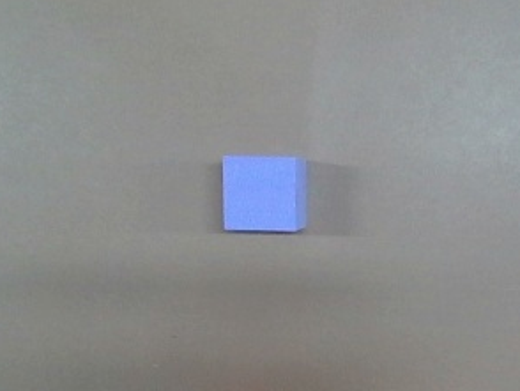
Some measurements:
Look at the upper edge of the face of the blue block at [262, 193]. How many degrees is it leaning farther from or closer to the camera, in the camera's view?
closer to the camera by 3°
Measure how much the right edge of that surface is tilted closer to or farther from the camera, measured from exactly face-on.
closer to the camera by 11°
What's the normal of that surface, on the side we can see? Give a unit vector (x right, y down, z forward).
(-0.20, 0.05, -0.98)
